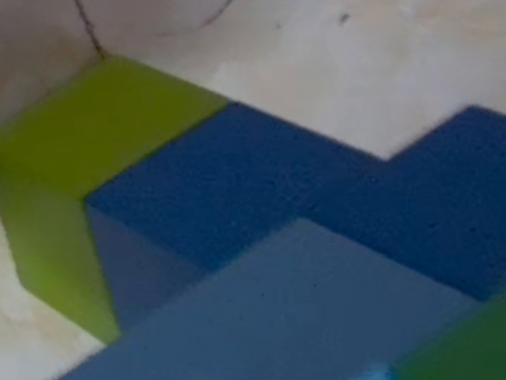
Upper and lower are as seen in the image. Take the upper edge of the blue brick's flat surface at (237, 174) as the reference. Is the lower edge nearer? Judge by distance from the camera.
Yes.
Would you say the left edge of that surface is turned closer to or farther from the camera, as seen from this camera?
Farther.
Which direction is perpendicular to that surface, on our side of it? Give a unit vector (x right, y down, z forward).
x=-0.17, y=-0.70, z=-0.69
